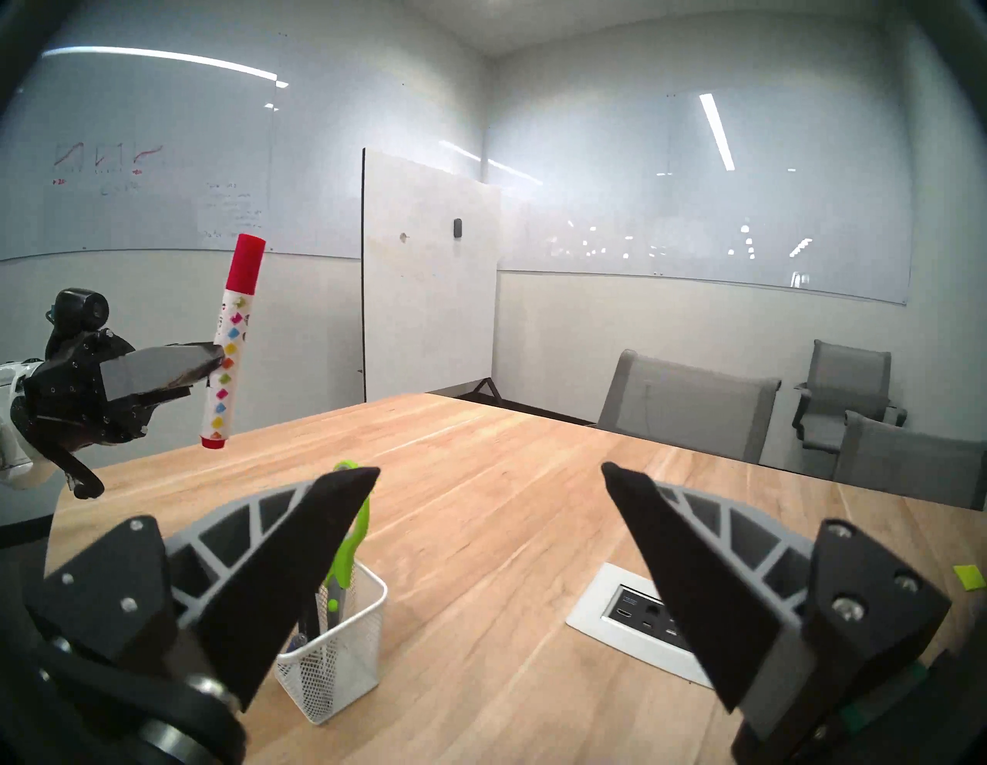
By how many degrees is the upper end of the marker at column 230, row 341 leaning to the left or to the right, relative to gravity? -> 14° right
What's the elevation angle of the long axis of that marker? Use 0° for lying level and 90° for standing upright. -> 76°
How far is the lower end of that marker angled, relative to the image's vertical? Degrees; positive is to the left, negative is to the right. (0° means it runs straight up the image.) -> 10
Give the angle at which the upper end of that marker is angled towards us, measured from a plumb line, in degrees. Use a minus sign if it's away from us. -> -2
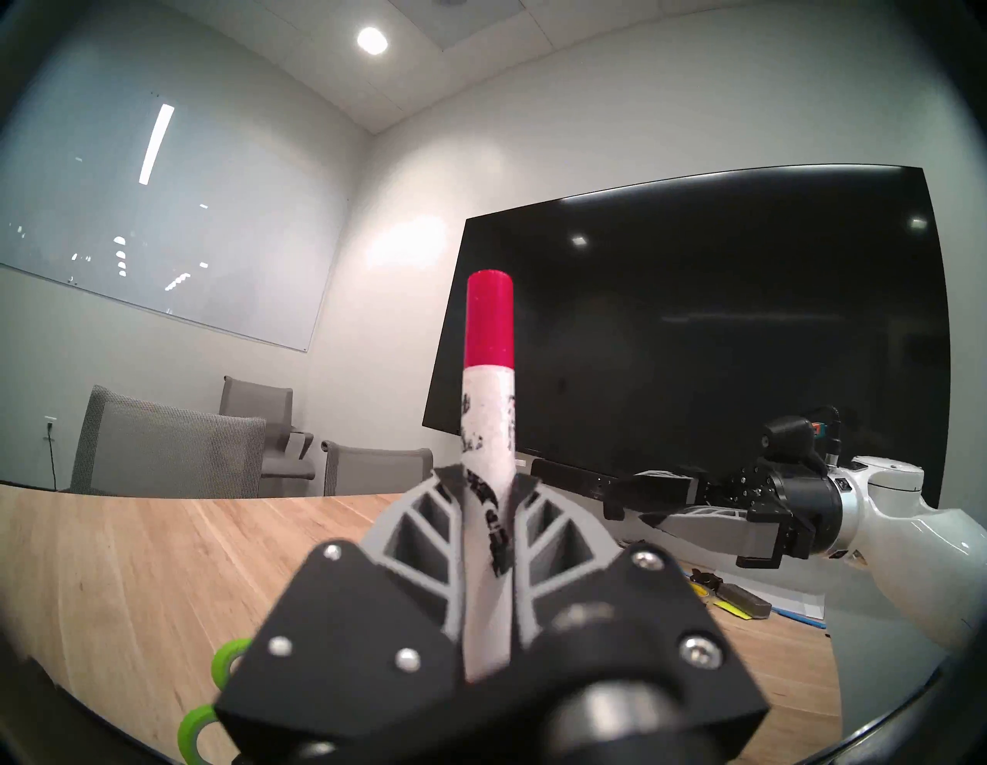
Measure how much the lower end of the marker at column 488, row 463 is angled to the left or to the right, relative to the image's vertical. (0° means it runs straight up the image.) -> 1° left
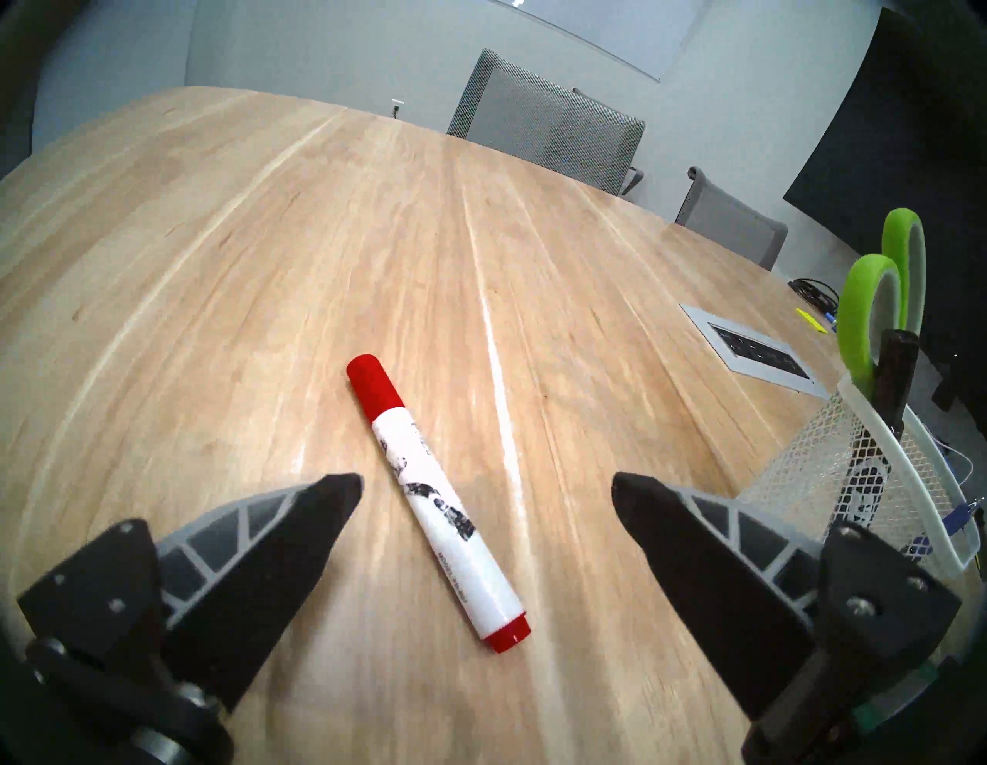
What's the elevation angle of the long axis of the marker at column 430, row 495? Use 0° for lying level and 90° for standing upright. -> 0°
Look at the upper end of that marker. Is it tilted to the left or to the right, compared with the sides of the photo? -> left
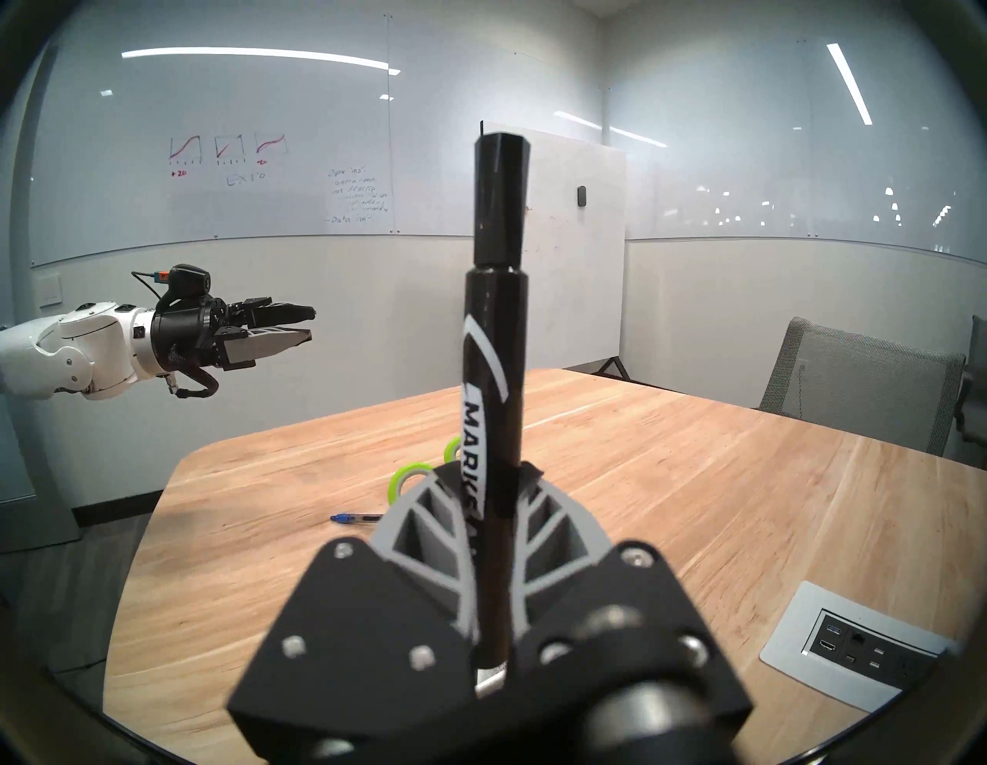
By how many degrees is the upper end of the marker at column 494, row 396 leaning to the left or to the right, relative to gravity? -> 2° right
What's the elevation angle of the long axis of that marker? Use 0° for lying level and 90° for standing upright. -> 85°
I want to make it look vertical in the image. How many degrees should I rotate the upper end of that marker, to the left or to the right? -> turn it 1° left
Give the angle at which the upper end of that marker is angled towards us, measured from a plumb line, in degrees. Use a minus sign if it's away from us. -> -4
